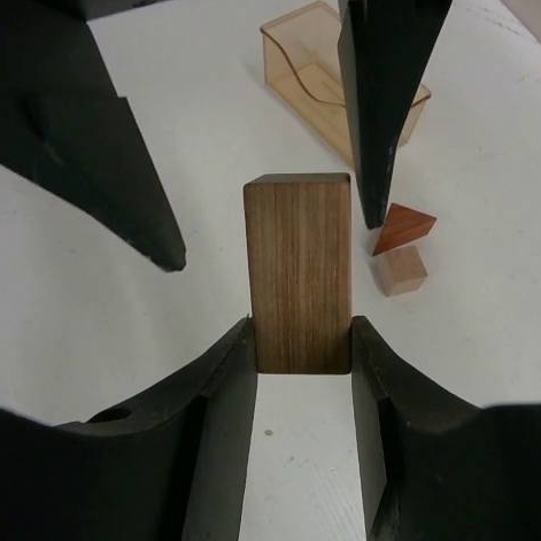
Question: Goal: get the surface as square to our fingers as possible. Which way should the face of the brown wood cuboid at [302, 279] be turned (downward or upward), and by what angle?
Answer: turn it 34 degrees downward

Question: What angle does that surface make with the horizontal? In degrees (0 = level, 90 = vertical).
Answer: 43 degrees

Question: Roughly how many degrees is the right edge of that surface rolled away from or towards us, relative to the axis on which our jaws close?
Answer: 2 degrees towards us

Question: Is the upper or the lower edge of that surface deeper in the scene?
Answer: the lower edge

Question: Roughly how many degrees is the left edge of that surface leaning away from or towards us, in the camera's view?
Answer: 4 degrees away from us

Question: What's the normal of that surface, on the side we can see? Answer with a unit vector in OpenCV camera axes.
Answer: [-0.14, 0.28, -0.95]

